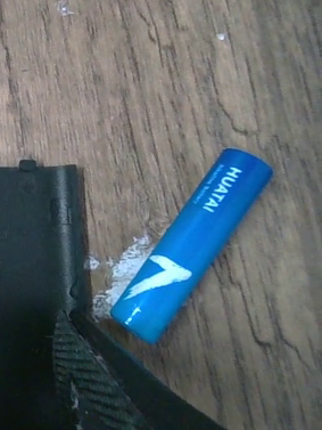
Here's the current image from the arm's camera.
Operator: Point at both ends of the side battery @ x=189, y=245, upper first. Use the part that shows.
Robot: x=249, y=153 and x=131, y=332
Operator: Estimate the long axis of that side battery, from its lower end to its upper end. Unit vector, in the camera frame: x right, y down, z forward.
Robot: [0.52, -0.84, 0.13]
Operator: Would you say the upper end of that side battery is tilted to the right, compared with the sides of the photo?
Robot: Yes
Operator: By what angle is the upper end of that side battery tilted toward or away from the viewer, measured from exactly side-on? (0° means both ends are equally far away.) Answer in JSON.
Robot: {"direction": "away", "degrees": 7}
